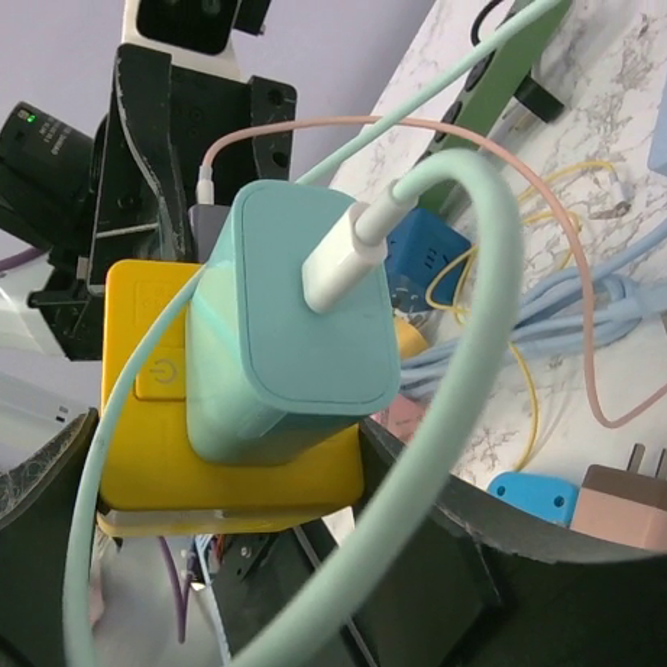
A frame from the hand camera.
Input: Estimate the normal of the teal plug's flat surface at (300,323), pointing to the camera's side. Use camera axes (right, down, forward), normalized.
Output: (0.38, -0.39, -0.84)
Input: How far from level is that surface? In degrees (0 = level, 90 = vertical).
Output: 75°
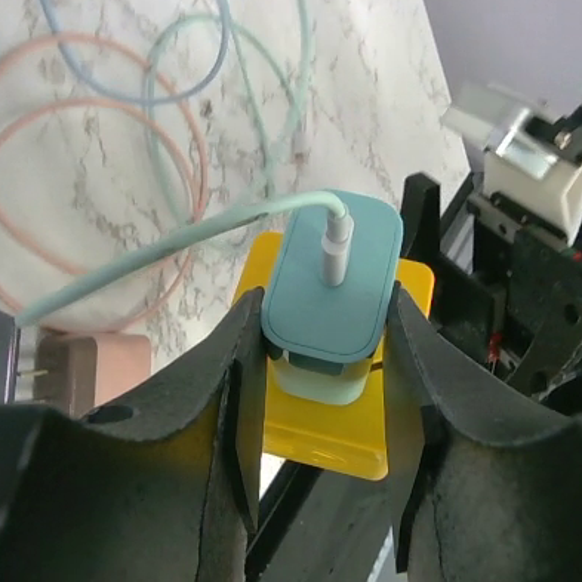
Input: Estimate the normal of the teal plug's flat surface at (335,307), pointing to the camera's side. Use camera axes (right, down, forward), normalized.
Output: (-0.03, -0.39, -0.92)
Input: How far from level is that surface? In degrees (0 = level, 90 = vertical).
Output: 56°
